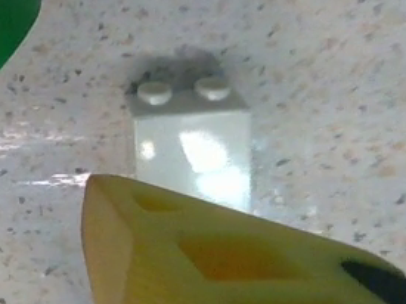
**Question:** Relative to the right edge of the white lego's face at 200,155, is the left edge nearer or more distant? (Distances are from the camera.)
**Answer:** nearer

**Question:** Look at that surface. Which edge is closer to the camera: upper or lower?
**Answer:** upper

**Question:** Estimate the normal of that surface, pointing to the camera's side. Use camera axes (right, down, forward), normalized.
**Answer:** (0.26, 0.49, -0.83)

